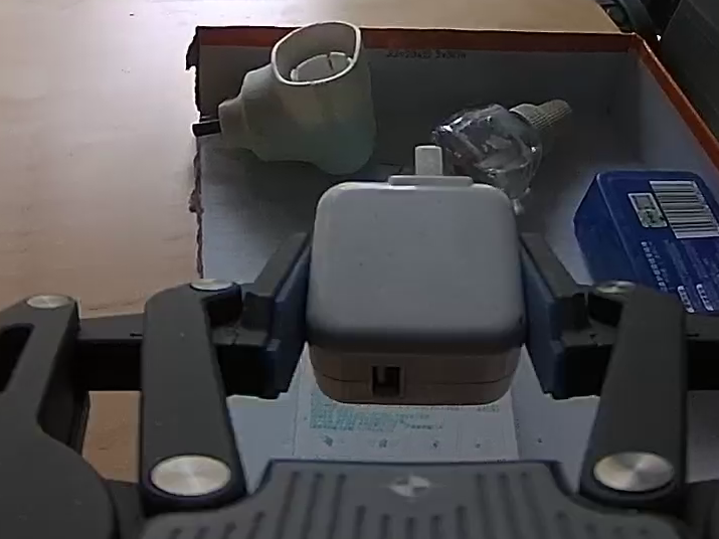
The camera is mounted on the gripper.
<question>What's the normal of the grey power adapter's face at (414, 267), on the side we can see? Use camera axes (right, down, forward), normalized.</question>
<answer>(-0.02, -0.59, -0.81)</answer>
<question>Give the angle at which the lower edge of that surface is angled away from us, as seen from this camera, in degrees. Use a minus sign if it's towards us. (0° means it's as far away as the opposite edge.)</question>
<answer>-36</answer>
